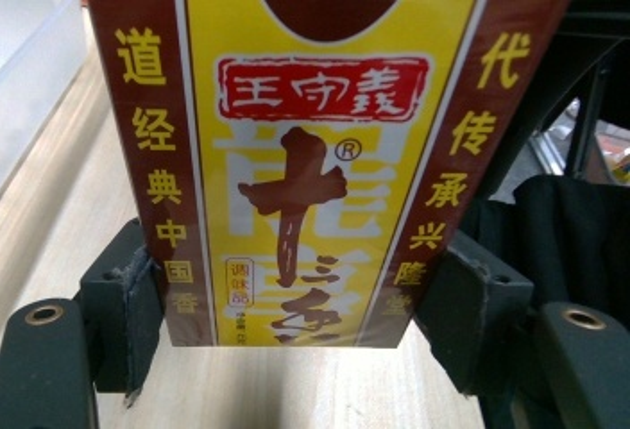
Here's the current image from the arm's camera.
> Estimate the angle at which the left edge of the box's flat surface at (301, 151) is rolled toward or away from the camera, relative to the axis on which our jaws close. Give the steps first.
Normal (right, down, forward): [0.10, 0.66, -0.75]
Line between the fingertips: [0.99, 0.00, 0.16]
Result: 1 deg away from the camera
